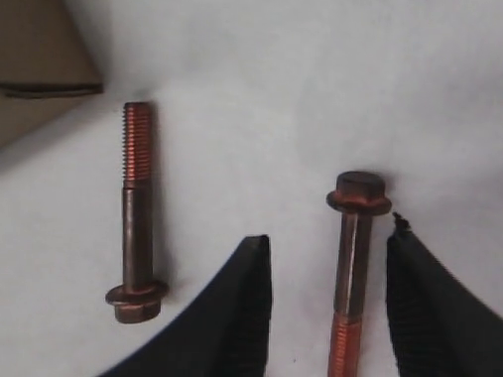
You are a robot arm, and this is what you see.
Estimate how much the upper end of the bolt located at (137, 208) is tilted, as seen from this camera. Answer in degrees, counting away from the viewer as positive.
-8
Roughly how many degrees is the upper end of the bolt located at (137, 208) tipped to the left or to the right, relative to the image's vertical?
Right by 1 deg
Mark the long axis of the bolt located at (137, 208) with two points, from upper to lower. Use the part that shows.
(138, 102) and (136, 323)
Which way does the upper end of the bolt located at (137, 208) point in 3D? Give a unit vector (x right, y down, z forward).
x=-0.01, y=-0.99, z=-0.10
